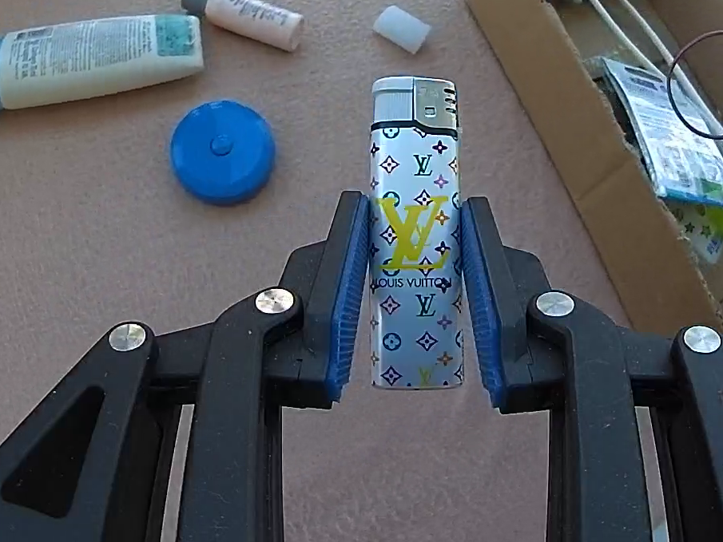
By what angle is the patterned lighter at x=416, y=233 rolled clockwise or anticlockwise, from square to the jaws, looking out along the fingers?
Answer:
1° anticlockwise
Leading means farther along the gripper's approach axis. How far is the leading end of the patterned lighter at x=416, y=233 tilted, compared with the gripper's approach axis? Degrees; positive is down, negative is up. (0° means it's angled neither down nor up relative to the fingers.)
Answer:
-53
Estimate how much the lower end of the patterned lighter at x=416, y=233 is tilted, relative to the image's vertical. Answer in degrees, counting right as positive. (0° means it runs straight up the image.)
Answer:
1
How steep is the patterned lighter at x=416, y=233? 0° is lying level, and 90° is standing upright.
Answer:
13°
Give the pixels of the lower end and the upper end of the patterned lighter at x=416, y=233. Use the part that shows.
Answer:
x=418, y=388 and x=414, y=76
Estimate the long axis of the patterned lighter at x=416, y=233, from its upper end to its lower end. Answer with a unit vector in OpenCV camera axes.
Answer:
x=-0.01, y=1.00, z=0.02
